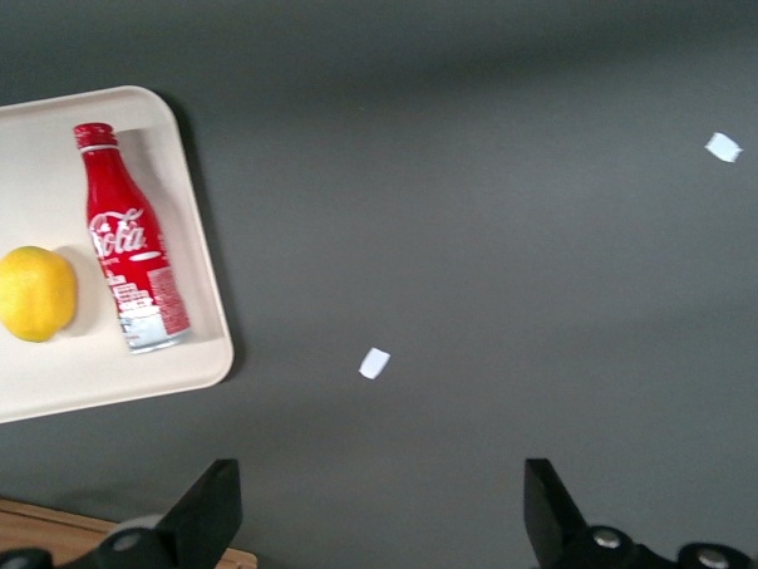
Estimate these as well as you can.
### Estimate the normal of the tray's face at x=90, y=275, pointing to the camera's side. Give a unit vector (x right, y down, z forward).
x=-0.02, y=0.14, z=-0.99

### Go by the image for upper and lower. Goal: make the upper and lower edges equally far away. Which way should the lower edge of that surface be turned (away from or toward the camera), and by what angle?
Turn it toward the camera by 9°

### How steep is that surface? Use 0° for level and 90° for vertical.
1°

